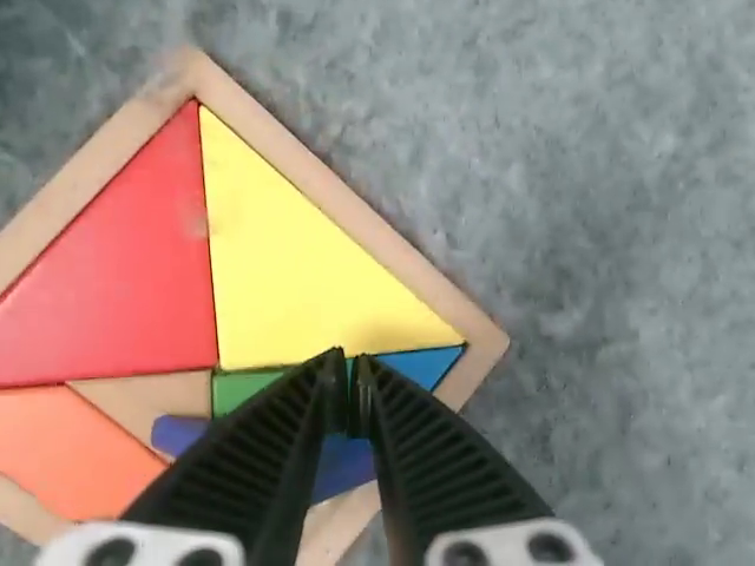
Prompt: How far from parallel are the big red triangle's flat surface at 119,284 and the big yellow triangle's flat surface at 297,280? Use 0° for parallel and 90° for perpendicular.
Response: 2 deg.

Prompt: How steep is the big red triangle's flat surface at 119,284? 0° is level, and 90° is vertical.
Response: 2 deg.

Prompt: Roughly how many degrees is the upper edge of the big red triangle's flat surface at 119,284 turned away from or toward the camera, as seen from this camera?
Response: Toward by 2 deg.

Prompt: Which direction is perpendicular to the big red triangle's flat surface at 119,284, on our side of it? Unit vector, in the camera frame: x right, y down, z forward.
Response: [0.19, 0.03, -0.98]

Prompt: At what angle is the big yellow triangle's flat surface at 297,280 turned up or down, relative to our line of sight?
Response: Down by 2 deg.

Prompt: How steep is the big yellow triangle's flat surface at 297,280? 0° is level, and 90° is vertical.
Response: 1 deg.

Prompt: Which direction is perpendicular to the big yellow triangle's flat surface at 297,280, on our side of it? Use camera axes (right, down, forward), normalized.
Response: [0.23, 0.04, -0.97]

